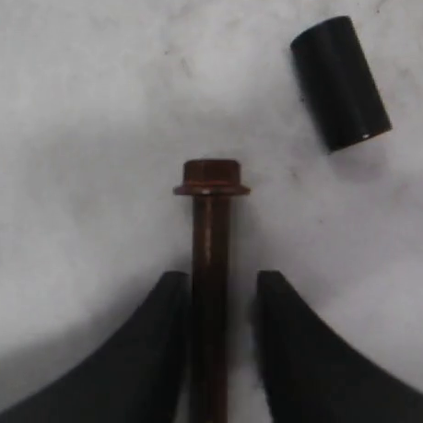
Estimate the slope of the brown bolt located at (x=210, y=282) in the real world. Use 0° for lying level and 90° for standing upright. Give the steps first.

Ends: lower (x=209, y=422); upper (x=211, y=159)
Axis, upper to lower (right, down, forward): [-0.01, 1.00, 0.07]
Up: [0.15, -0.01, -0.99]
Result: 5 degrees

